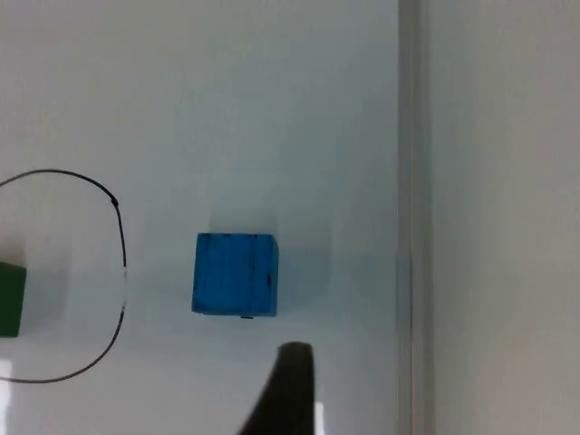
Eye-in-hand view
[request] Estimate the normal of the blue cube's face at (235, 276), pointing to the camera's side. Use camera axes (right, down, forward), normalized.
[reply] (-0.03, -0.23, -0.97)
